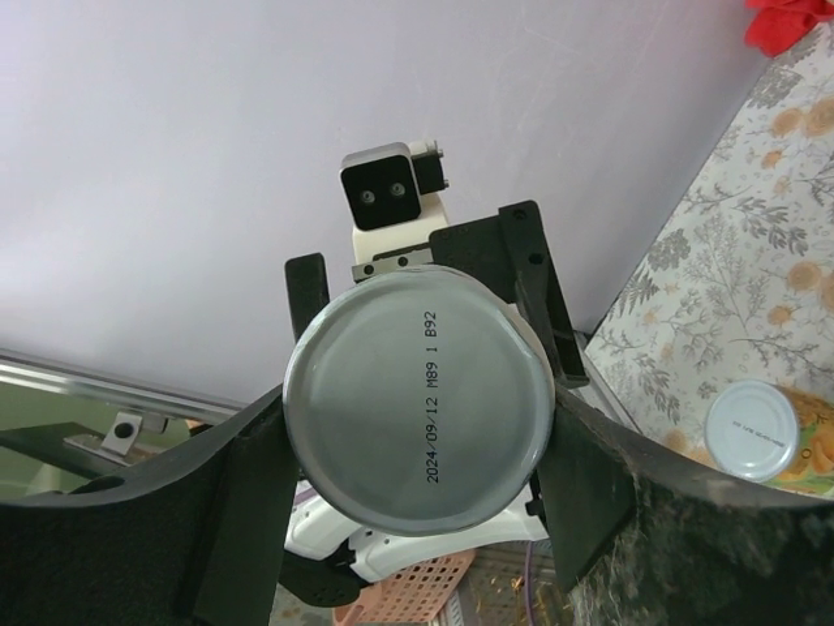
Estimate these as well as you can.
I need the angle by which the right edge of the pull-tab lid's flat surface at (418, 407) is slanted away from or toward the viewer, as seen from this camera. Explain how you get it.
Normal (right, down, forward): x=-0.05, y=-0.01, z=-1.00
Result: Toward by 3 deg
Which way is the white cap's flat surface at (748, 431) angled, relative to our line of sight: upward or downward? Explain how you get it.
Normal (right, down, forward): x=-0.93, y=-0.25, z=-0.28
Result: Up
